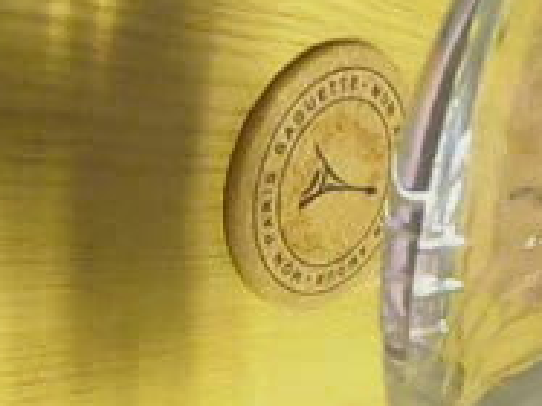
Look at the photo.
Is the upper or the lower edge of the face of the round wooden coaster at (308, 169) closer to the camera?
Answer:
upper
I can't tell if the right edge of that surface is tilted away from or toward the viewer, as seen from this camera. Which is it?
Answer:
away
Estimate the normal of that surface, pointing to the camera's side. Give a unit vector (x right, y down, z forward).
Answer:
[0.72, 0.22, -0.66]
